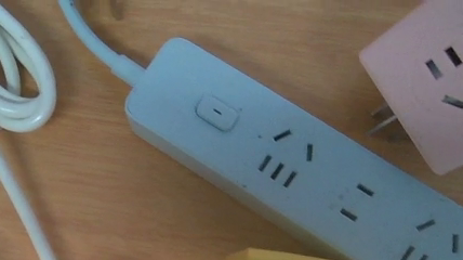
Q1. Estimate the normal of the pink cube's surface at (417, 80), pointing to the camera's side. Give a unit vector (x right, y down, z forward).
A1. [-0.50, 0.11, -0.86]

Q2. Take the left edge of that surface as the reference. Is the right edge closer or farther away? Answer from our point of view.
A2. Closer.

